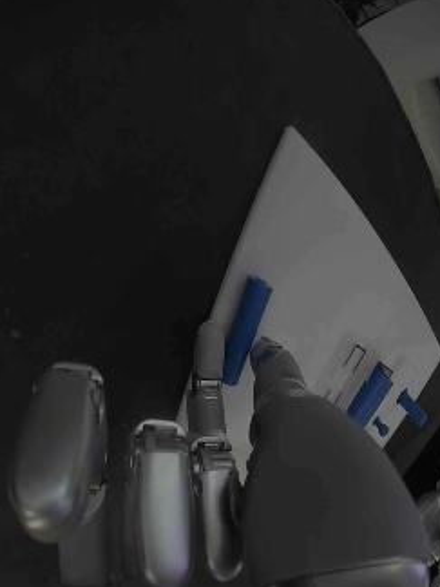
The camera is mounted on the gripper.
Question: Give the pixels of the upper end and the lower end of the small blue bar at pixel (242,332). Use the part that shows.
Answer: (260,279) and (225,384)

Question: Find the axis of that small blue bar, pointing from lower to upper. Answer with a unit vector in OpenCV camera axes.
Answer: [0.34, -0.93, -0.17]

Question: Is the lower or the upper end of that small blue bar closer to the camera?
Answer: The upper end

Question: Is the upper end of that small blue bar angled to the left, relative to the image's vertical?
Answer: No

